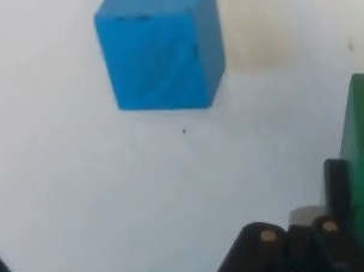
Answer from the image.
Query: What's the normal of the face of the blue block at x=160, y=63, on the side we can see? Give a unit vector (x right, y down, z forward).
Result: x=-0.22, y=0.52, z=-0.83
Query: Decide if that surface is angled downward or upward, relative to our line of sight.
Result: Downward.
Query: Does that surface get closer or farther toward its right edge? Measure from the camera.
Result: Closer.
